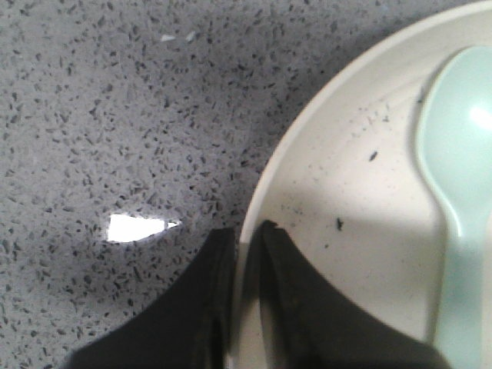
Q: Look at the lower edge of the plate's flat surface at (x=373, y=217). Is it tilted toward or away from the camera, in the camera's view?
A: away from the camera
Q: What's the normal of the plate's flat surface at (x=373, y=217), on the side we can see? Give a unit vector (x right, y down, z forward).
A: [0.03, 0.10, -0.99]
